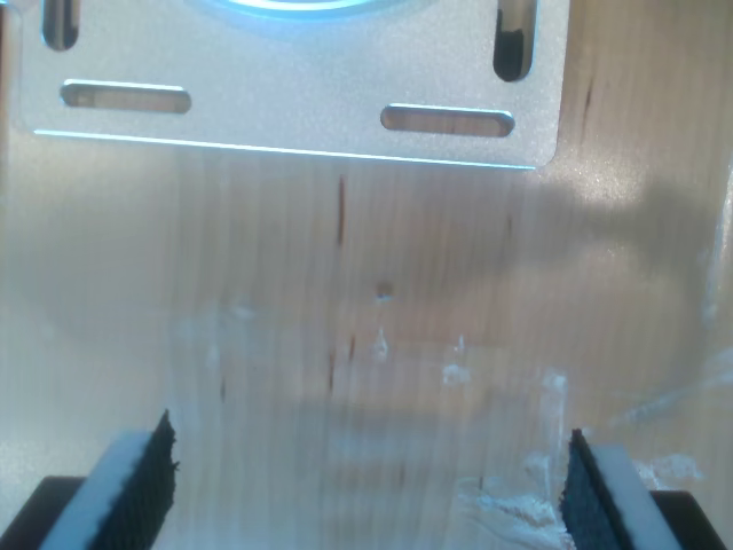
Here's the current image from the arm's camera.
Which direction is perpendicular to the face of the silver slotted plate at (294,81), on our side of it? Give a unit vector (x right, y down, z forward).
(-0.05, 0.13, -0.99)

